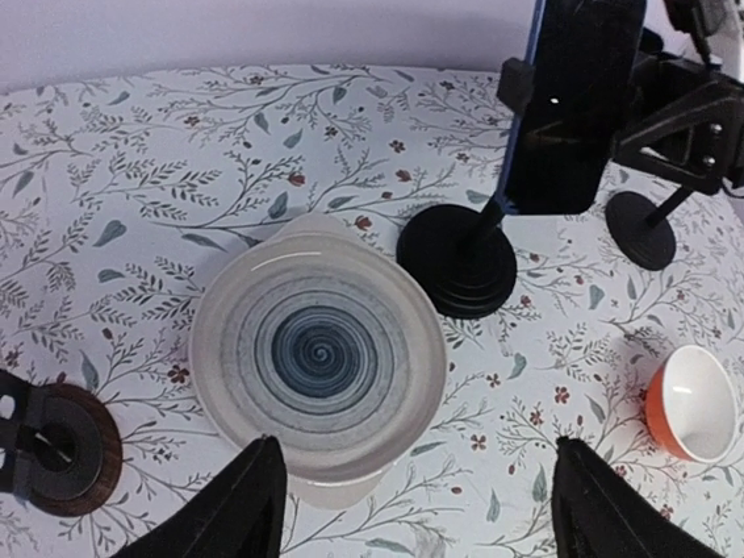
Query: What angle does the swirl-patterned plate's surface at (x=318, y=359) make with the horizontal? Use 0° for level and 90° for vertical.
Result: 0 degrees
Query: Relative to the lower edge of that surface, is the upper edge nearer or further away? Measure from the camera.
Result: Further away
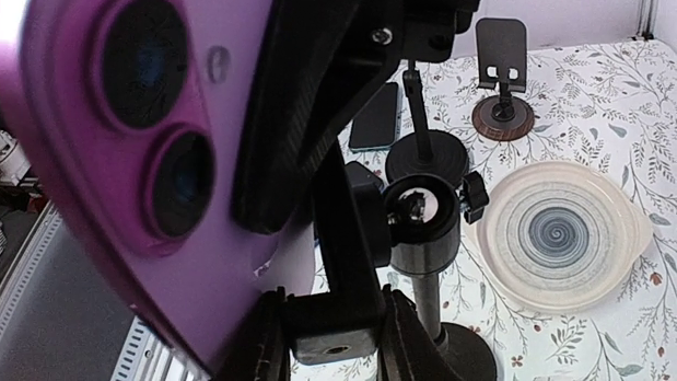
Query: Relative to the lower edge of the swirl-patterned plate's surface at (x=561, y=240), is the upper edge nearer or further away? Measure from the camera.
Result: Further away
